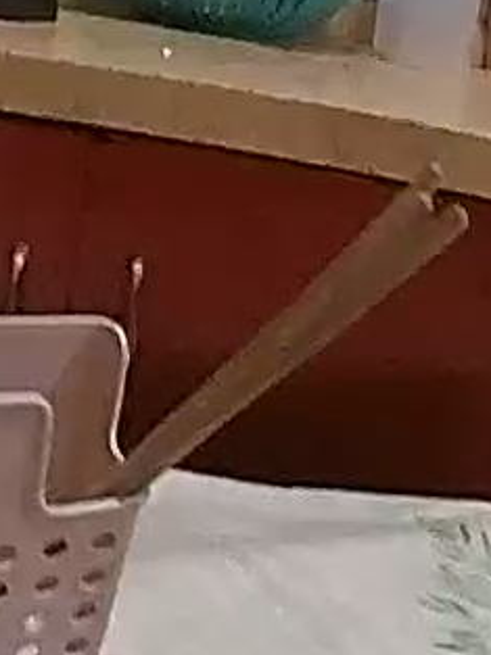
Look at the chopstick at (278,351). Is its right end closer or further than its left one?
Closer.

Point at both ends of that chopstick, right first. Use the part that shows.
(452,194) and (96,502)

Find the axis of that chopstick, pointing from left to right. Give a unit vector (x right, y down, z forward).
(0.72, -0.62, -0.30)

